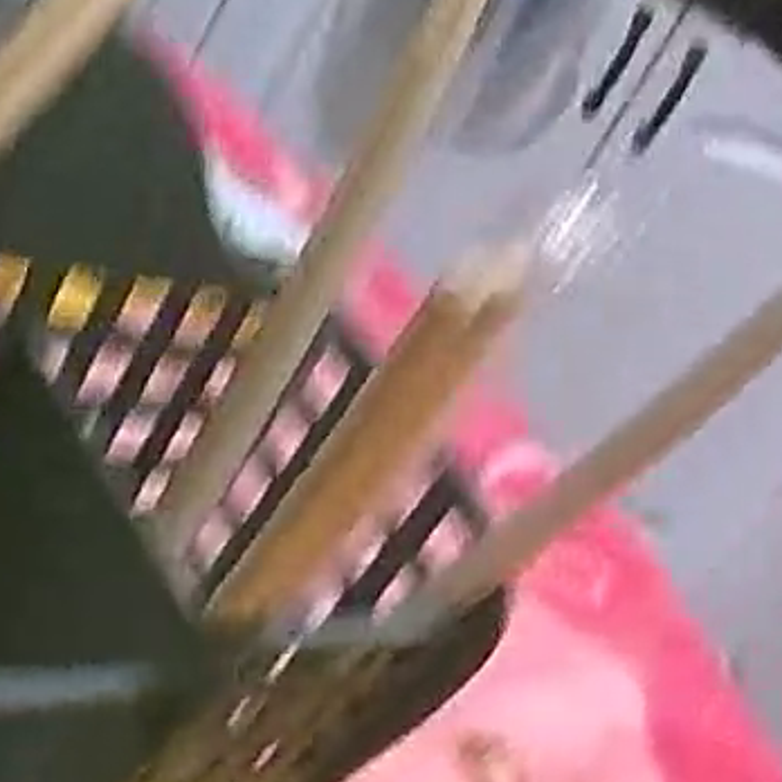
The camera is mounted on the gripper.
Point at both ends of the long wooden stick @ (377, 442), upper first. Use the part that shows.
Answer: (515, 249) and (232, 631)
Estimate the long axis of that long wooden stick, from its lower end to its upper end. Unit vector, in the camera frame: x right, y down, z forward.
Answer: (0.40, -0.54, -0.74)
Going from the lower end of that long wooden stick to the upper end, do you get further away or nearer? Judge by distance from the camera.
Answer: Nearer.
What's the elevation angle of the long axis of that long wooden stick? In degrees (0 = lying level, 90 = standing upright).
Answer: 66°.
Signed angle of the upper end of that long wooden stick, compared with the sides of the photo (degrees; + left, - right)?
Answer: -36
